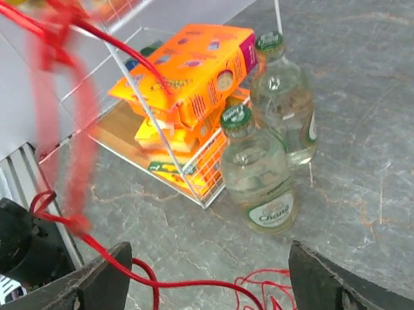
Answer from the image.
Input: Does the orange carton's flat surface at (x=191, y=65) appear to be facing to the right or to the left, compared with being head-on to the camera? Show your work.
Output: Normal (right, down, forward): x=-0.25, y=-0.69, z=-0.68
Result: Left.
